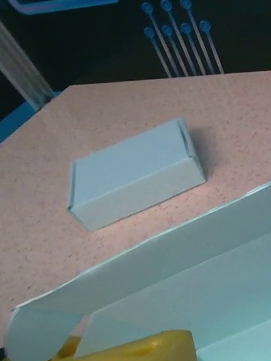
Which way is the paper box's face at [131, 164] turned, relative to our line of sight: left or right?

left

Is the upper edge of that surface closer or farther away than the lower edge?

farther away

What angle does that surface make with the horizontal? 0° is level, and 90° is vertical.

1°

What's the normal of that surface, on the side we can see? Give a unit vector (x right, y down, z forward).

[-0.47, -0.71, -0.53]

